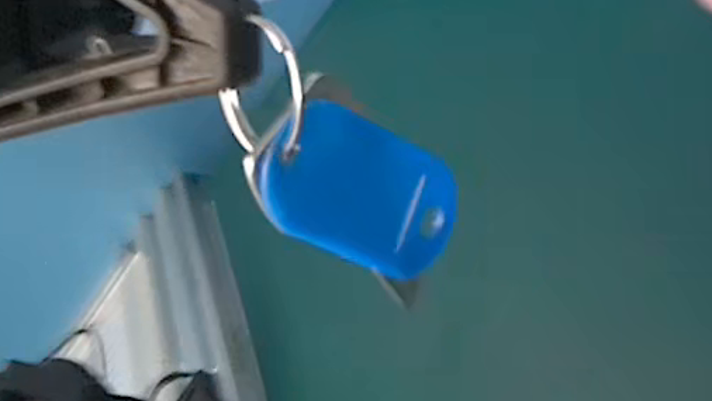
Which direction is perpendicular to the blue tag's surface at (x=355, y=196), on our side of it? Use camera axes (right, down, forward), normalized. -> (0.32, 0.07, -0.94)
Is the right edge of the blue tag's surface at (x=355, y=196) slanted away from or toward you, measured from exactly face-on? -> Away from me.
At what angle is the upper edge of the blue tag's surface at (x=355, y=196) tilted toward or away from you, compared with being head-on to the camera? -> Toward me by 4 deg.
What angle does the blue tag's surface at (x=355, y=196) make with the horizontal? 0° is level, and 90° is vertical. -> 76 deg.
